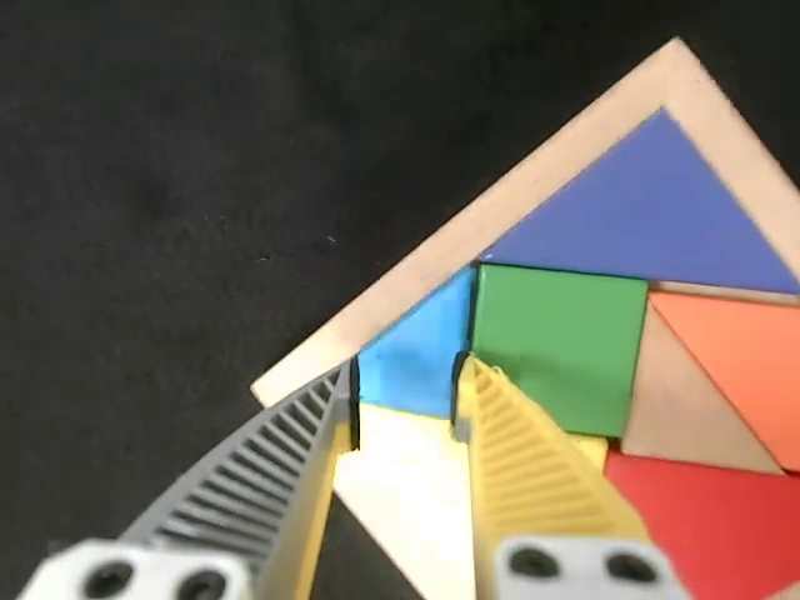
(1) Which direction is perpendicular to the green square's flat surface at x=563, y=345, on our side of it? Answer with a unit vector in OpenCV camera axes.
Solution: (-0.13, 0.14, -0.98)
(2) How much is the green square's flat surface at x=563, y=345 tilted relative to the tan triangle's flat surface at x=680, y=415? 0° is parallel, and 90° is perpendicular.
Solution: 1 degree
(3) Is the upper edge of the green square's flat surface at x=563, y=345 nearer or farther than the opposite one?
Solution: nearer
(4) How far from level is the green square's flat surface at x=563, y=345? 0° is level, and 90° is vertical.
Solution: 3 degrees
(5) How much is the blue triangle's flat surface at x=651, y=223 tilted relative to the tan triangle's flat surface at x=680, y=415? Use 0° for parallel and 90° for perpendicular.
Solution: 2 degrees
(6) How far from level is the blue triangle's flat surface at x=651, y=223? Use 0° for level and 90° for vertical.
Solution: 2 degrees
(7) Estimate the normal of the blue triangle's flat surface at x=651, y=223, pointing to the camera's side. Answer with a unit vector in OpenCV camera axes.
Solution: (-0.13, 0.15, -0.98)
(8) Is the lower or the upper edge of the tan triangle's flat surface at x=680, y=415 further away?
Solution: lower
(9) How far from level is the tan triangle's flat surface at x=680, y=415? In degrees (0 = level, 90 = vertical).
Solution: 3 degrees
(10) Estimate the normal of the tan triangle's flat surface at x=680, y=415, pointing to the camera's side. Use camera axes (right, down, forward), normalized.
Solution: (-0.13, 0.12, -0.98)
